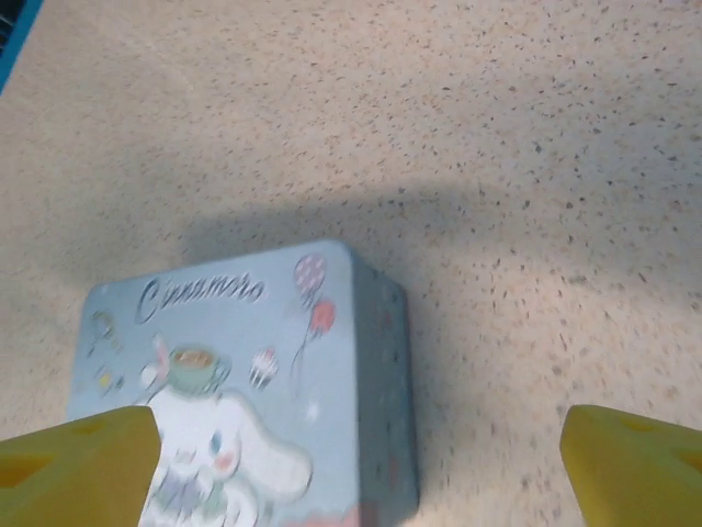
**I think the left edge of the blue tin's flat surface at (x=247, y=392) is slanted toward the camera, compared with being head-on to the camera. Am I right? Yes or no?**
No.

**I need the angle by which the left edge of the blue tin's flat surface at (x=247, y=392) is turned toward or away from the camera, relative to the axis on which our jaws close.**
25 degrees away from the camera.

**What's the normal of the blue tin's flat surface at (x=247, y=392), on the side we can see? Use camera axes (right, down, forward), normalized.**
(-0.44, -0.24, -0.87)

